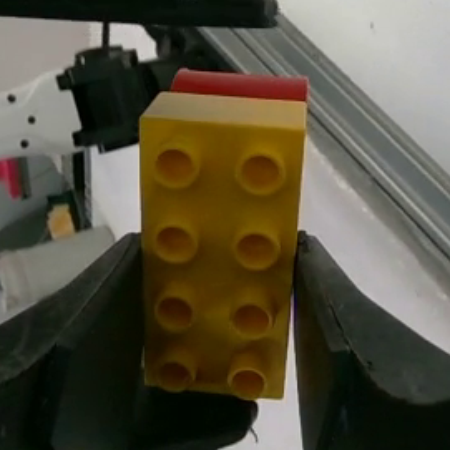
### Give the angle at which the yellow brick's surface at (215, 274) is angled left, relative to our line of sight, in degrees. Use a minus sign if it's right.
6

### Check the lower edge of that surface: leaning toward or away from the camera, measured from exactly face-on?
away

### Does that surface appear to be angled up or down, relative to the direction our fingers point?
up

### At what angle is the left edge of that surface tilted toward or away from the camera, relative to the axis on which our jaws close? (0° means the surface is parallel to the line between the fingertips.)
away by 3 degrees

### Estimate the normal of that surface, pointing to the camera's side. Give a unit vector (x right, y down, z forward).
(-0.08, 0.44, -0.90)

